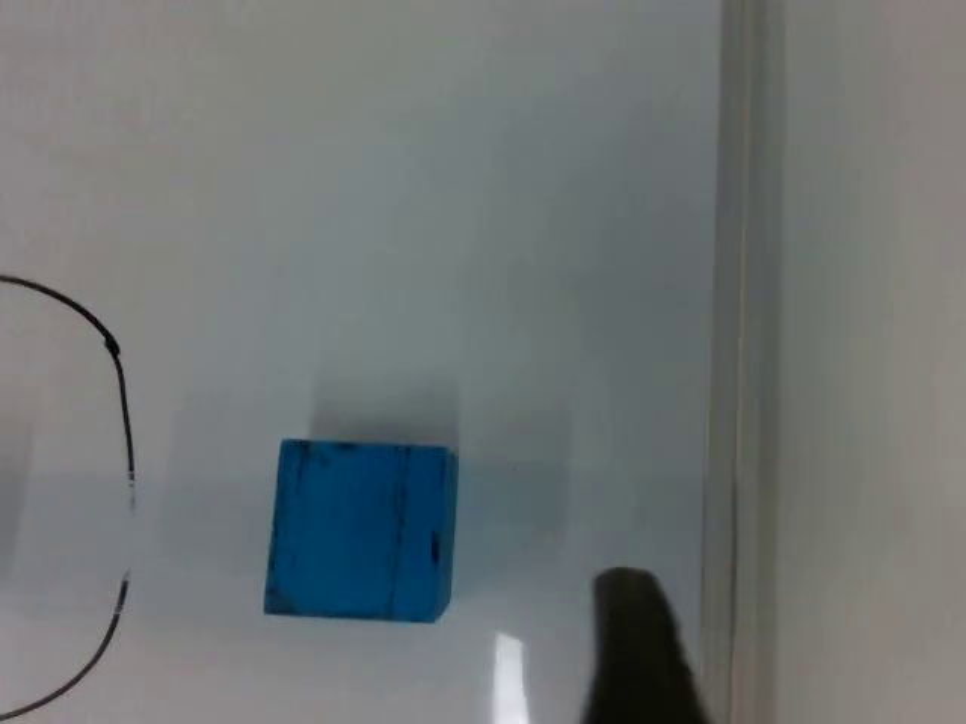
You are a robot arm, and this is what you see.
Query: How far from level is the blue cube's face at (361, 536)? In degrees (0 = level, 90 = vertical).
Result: 0°.
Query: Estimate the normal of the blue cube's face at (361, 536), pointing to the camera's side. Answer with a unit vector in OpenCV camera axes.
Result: (-0.04, -0.18, -0.98)
